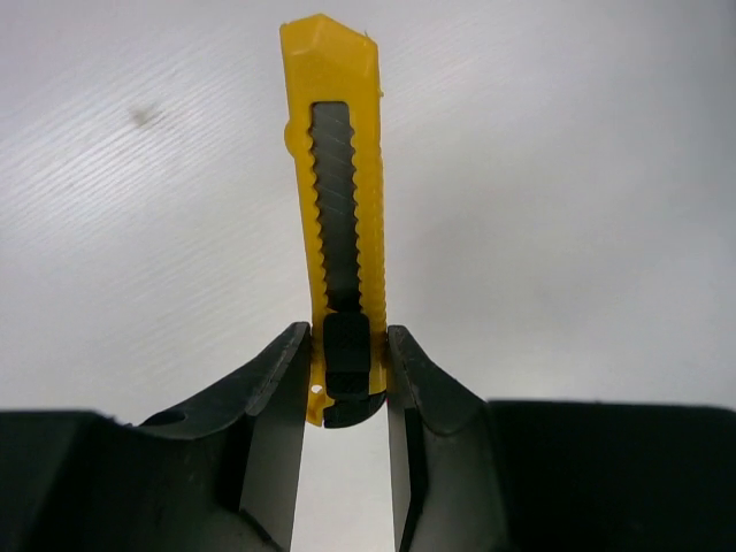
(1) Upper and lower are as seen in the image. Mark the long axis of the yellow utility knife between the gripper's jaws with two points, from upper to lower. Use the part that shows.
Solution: (329, 15) and (358, 425)
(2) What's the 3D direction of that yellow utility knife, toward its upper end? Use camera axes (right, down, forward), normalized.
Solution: [-0.04, -0.87, -0.48]
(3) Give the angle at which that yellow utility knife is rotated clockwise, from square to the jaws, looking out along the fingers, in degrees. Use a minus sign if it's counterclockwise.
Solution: -3
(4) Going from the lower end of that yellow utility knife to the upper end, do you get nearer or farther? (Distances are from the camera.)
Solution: nearer
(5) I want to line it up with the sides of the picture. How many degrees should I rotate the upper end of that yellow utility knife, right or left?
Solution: turn it right by 4 degrees
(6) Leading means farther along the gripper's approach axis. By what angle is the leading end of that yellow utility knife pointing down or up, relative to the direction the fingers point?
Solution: up by 69 degrees
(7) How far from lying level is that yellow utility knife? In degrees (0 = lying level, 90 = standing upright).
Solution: 15 degrees
